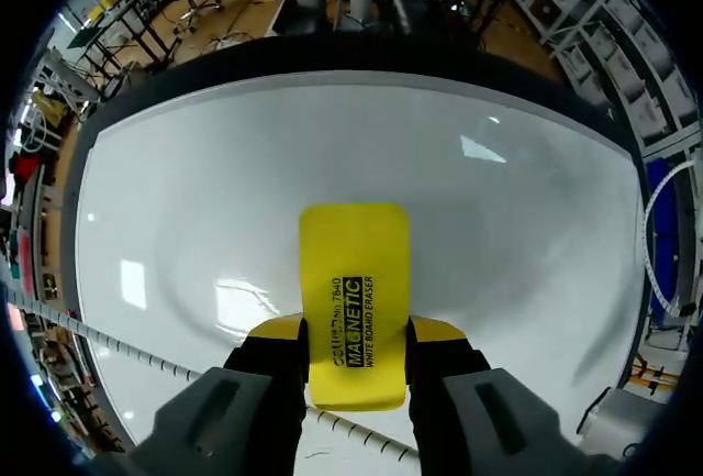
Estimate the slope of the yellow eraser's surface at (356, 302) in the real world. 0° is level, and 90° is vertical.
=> 2 deg.
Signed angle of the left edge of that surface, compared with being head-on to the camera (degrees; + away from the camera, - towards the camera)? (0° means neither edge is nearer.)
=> 0
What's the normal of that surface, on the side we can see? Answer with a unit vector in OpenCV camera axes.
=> x=-0.02, y=-0.03, z=-1.00
